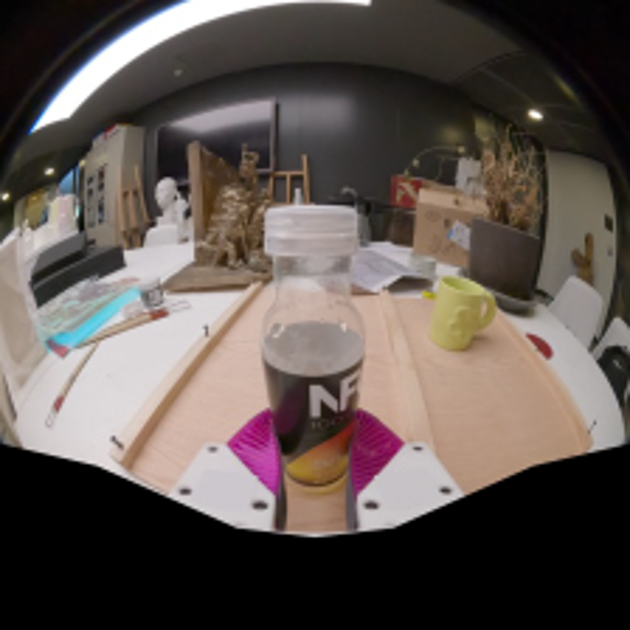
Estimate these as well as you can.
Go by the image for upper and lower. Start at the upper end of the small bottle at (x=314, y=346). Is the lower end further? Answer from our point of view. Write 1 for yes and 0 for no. 1
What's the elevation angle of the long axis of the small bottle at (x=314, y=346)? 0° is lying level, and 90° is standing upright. 77°
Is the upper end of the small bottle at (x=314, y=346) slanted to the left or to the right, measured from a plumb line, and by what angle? 2° left
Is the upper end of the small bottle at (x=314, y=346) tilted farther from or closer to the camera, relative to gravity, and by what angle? 13° farther
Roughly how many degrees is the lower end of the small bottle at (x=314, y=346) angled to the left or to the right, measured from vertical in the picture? 1° right
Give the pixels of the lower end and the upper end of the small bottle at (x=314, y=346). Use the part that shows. (x=316, y=485) and (x=313, y=205)
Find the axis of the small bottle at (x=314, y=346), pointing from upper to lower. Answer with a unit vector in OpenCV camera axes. (0.01, 0.97, 0.25)
